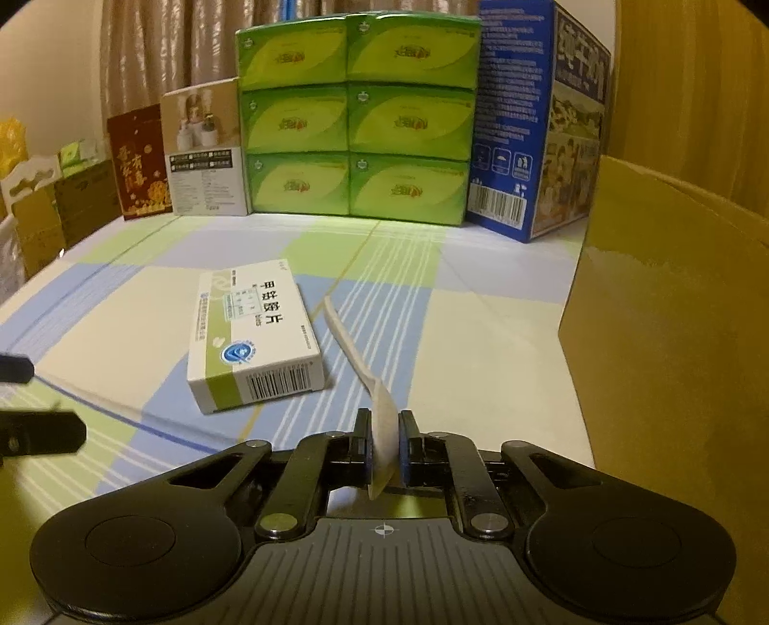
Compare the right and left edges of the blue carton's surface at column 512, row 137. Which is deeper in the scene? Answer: The left edge
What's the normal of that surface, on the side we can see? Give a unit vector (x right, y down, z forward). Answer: (-0.73, 0.36, -0.58)
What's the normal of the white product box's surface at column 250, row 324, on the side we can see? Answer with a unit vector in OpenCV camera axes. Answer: (0.03, -0.82, -0.57)
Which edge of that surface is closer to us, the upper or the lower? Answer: The lower edge
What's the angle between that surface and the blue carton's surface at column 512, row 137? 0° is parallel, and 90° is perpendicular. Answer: 89°
